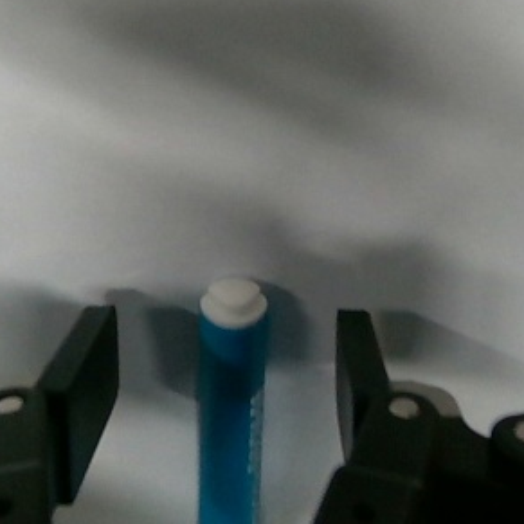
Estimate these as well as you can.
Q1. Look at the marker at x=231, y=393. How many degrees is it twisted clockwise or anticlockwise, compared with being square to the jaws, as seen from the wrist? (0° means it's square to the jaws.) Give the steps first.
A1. Ends: lower x=224, y=523; upper x=236, y=278
Axis, upper to lower (right, down, forward): (-0.05, 0.88, 0.47)
Fingers: (0.01, -0.34, 0.94)
Result: Clockwise by 4°

